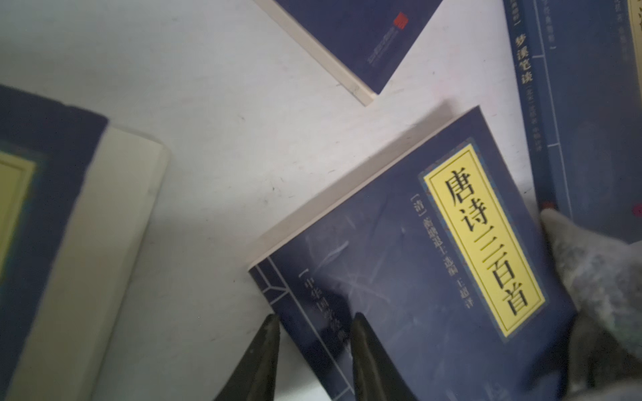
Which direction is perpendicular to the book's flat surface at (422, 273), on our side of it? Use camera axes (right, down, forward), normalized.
[0.22, 0.00, -0.98]
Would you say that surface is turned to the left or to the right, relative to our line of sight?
Right
